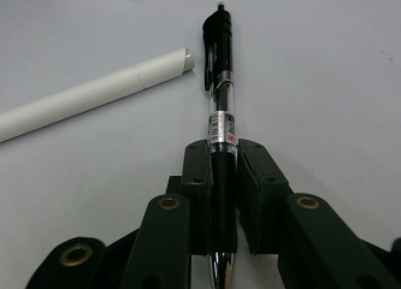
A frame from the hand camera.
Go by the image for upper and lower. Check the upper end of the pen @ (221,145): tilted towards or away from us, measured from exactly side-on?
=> Away.
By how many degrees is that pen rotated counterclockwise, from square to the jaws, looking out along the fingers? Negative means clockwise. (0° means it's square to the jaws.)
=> 0
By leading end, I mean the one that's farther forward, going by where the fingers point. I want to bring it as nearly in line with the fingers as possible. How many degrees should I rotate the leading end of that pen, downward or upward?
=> Turn it 47 deg down.
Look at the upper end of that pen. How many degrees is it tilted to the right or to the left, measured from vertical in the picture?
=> 2 deg left.
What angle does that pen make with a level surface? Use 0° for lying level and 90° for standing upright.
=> 1 deg.
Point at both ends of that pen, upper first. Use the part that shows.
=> (215,3) and (227,288)
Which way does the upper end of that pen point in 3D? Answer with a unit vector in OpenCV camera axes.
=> [0.00, -0.91, 0.42]
